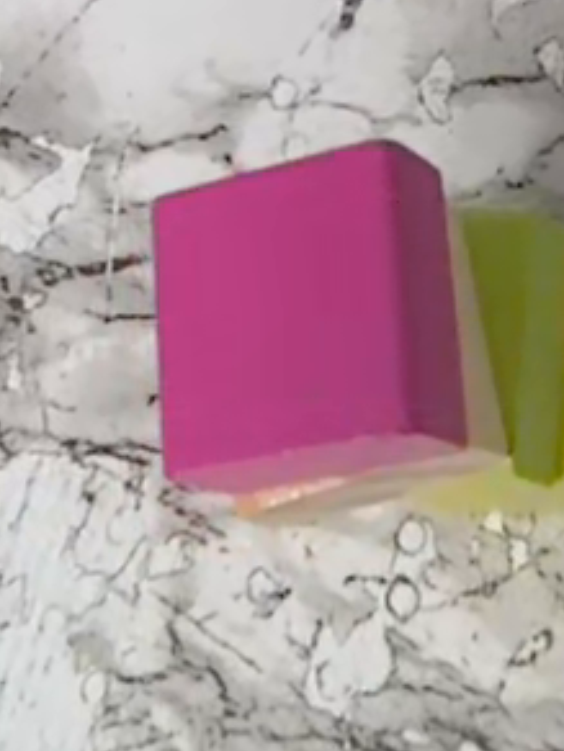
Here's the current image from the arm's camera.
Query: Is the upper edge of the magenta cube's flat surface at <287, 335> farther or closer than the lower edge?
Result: Farther.
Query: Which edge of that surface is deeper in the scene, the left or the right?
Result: The left edge.
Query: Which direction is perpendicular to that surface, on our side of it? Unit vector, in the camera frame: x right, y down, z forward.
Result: x=-0.48, y=-0.18, z=-0.86
